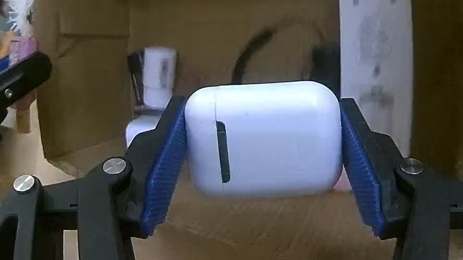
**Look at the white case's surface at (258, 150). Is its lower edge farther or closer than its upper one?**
farther

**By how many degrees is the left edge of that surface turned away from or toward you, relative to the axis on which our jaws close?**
away by 4°

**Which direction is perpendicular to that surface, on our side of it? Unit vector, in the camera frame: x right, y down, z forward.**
[-0.17, 0.20, -0.96]

